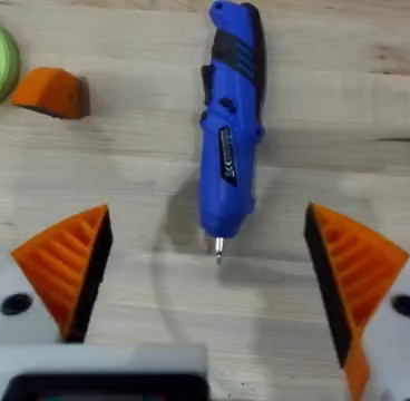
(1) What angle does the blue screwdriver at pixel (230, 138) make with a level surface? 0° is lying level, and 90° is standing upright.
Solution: 3°.
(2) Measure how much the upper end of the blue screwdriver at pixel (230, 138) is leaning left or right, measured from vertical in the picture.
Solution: 6° right.
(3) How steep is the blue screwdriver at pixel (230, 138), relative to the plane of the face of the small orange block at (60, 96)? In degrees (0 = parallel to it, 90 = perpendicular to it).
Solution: 3°.
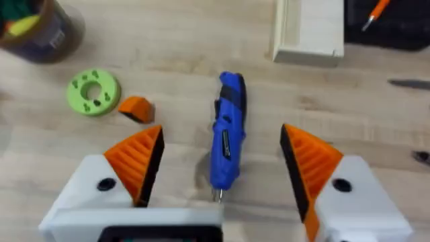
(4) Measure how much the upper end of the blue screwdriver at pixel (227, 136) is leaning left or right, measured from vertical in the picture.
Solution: 6° right.
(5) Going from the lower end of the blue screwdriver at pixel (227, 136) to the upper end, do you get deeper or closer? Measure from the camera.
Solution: Deeper.
